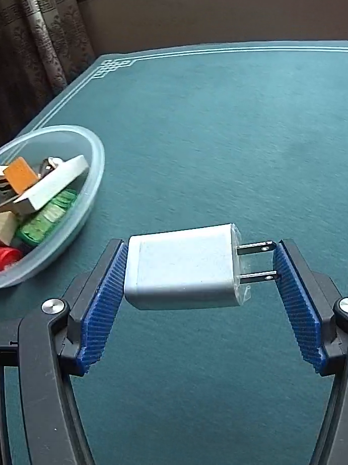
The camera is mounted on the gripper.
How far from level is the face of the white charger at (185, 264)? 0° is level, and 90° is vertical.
8°
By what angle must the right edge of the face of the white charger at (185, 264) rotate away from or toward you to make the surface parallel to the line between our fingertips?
turn it away from me by 12°
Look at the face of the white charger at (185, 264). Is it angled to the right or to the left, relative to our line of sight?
left
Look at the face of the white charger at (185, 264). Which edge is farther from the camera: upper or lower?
upper
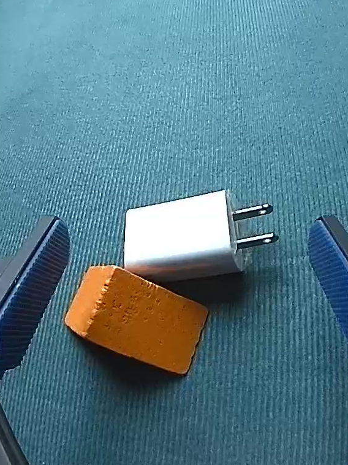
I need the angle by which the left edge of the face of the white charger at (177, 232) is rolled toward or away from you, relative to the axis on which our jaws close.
away by 18°
